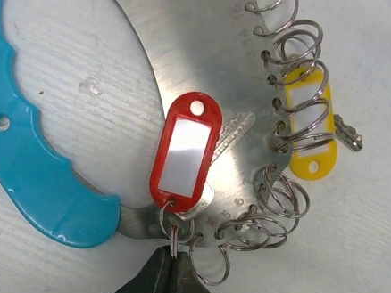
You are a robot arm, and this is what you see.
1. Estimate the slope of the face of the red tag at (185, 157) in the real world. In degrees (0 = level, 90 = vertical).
5°
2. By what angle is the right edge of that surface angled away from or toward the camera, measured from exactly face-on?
away from the camera by 4°
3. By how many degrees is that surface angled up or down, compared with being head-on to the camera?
up by 1°
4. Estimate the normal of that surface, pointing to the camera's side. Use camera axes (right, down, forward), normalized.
(0.10, -0.05, -0.99)
